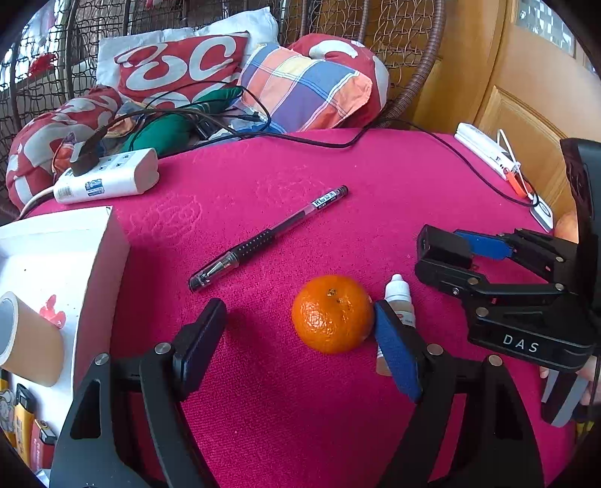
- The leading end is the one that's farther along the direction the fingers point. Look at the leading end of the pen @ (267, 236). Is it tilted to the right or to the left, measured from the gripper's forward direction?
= Right.
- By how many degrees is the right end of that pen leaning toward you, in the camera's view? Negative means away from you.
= -29
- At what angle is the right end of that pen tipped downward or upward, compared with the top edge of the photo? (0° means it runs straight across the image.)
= 33 deg up.
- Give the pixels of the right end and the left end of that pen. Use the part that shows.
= (347, 187) and (189, 288)
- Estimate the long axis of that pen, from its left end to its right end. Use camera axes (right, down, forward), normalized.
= x=0.70, y=-0.50, z=0.50
